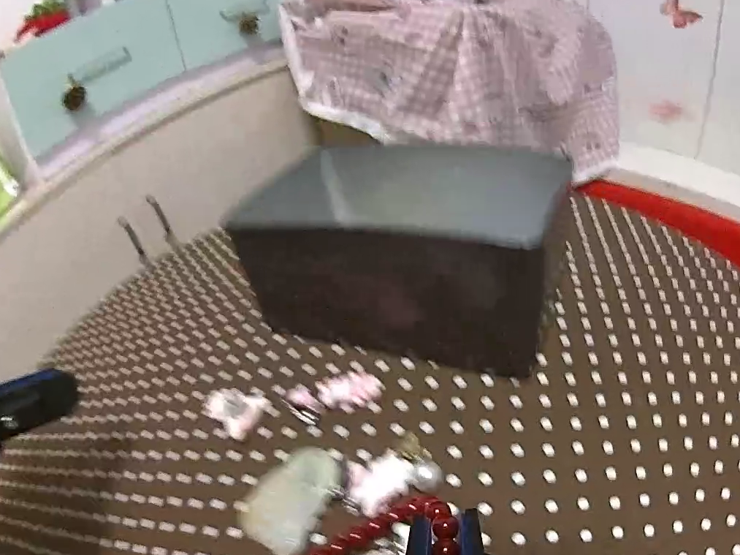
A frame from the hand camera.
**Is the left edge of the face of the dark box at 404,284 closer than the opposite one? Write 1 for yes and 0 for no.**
0

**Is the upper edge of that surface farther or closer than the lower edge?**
Closer.

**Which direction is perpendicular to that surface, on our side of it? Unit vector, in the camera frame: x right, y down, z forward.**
[-0.43, 0.59, -0.68]

